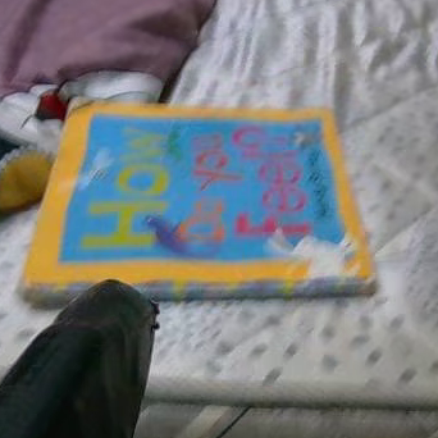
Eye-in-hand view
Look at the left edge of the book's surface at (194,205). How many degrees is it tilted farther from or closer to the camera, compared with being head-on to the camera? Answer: 3° farther
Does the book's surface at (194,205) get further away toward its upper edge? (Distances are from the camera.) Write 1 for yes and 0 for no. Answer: 1
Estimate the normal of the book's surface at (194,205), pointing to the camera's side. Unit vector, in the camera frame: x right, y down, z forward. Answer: [0.00, -0.73, -0.69]
